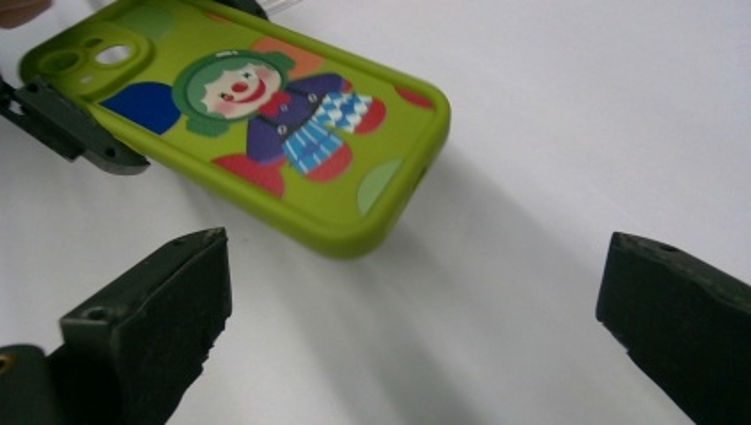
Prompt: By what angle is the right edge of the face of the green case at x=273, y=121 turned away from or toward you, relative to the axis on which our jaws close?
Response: Away by 1°.

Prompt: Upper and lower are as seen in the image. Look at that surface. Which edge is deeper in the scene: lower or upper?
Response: Upper.

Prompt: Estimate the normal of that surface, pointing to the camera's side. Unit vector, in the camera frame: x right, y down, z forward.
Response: x=0.02, y=-0.52, z=-0.85

